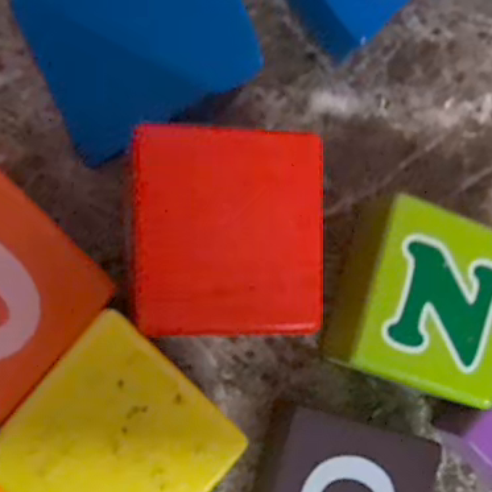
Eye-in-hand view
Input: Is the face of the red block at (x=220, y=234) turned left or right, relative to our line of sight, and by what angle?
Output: right by 10 degrees
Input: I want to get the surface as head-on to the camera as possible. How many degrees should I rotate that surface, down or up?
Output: turn it down by 4 degrees
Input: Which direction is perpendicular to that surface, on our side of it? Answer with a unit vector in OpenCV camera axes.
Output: [0.19, -0.06, -0.98]
